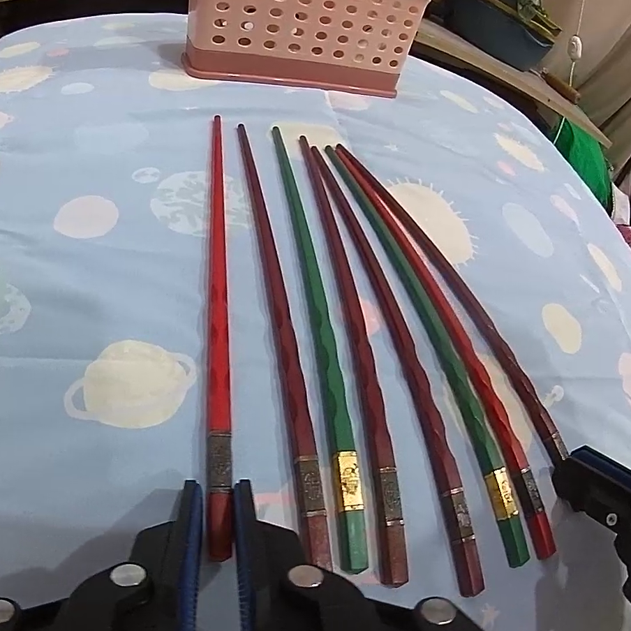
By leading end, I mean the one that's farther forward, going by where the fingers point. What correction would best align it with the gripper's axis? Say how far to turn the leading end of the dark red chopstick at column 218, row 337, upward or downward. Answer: Turn it downward by 48°.
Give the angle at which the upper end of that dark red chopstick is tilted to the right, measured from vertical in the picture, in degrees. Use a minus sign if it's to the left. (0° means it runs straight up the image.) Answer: -1
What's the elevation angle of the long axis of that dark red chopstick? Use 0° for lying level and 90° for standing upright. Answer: 0°.
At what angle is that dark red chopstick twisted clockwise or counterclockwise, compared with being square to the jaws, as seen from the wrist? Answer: 0°.
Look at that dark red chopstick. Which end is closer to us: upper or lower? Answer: The lower end.
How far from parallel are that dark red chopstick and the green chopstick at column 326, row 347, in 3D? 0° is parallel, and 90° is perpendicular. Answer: 2°.
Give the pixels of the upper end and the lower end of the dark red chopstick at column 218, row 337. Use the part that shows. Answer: column 216, row 115 and column 220, row 560
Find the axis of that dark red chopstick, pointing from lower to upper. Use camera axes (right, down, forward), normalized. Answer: x=-0.12, y=-0.81, z=0.57
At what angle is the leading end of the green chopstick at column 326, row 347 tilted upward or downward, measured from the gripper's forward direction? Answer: Upward by 48°.
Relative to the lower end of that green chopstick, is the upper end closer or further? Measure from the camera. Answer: Further.
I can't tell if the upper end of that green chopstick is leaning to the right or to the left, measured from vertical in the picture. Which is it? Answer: To the left.
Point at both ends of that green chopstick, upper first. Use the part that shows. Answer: column 273, row 126 and column 356, row 572
